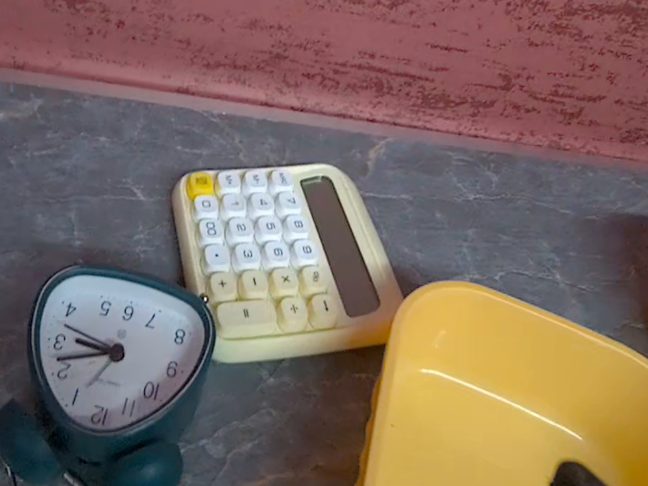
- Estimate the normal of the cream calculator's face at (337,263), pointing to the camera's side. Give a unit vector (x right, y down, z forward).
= (0.31, -0.63, -0.71)
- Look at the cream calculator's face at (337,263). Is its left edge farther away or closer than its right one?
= closer
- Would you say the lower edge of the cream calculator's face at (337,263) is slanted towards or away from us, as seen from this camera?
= towards
